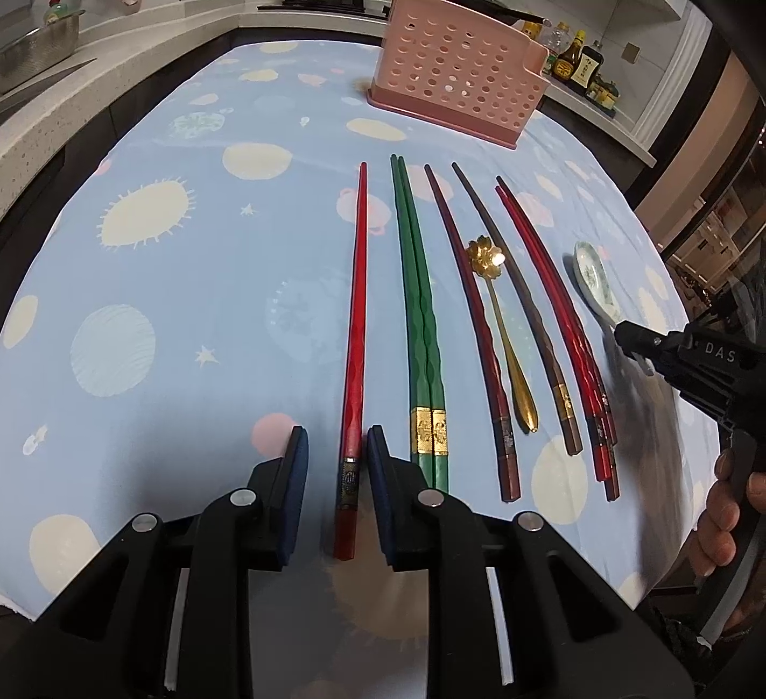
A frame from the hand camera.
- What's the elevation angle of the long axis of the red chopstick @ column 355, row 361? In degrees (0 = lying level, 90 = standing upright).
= 1 degree
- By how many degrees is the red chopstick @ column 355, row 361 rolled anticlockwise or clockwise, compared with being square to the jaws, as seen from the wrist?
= 6 degrees clockwise
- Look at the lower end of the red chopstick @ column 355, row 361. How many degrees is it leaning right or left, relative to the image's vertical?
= 3 degrees left
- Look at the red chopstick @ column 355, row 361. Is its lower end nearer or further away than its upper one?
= nearer
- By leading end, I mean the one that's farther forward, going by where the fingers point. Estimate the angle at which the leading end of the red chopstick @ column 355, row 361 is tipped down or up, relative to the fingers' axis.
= 47 degrees up
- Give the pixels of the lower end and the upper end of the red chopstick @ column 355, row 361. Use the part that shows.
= column 343, row 560 and column 363, row 162
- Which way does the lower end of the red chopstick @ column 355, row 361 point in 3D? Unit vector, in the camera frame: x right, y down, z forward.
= x=0.00, y=0.88, z=-0.47
